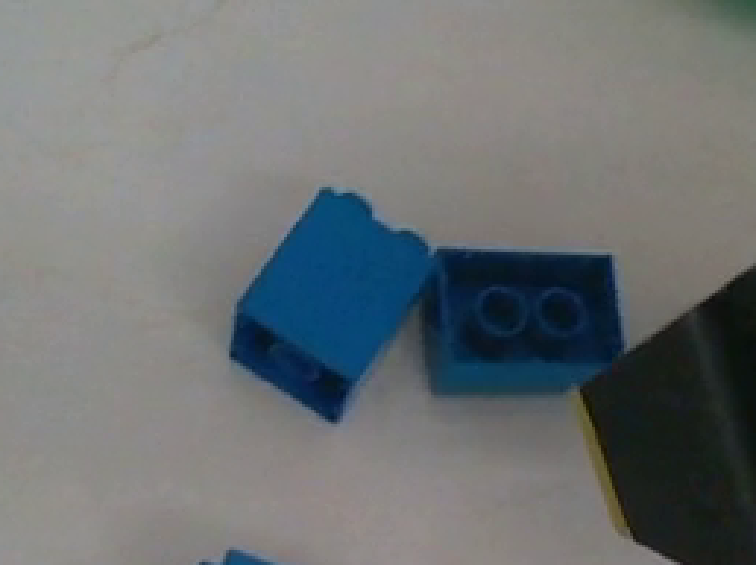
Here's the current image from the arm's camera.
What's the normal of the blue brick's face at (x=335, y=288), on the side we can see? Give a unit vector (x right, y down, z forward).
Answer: [0.19, -0.42, -0.89]
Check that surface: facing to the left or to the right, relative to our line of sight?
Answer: to the right
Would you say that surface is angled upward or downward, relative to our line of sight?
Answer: upward
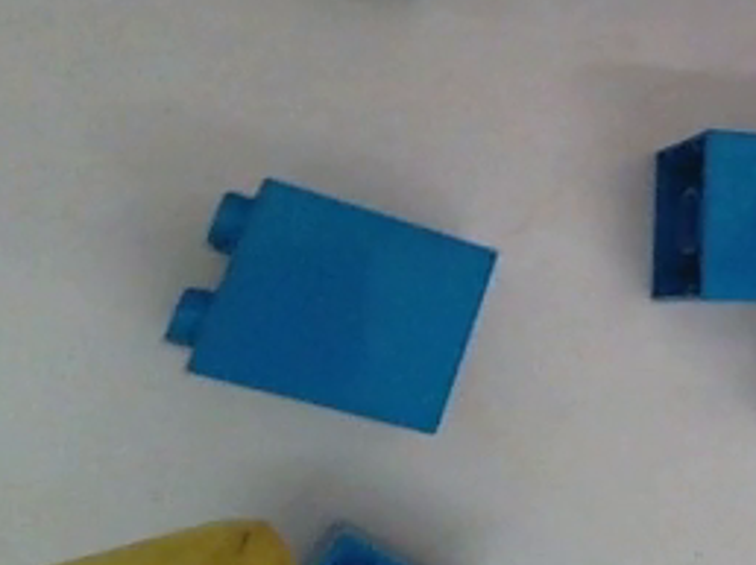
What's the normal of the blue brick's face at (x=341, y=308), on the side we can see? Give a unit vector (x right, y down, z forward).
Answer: [0.07, -0.02, -1.00]
